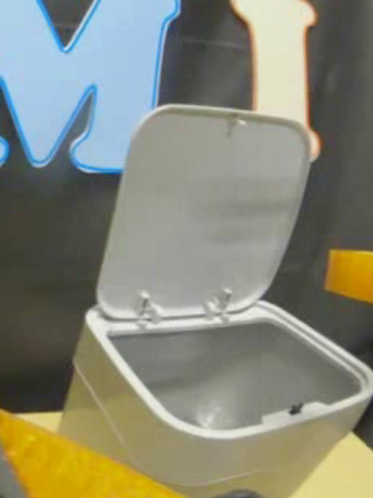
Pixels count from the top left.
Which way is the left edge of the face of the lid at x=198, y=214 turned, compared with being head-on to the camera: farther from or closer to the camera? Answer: Closer.
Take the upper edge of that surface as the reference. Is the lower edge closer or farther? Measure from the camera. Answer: Farther.
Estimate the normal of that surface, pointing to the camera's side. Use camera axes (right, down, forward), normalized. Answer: (0.55, 0.36, -0.75)
